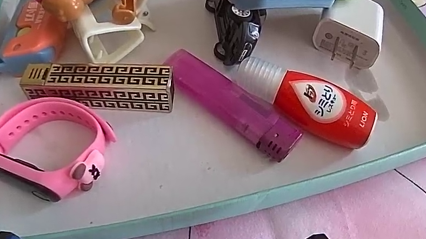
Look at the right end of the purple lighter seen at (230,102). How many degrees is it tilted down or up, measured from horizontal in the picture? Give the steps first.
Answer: Ends: right (290,151); left (169,56)
Result: 38 deg down
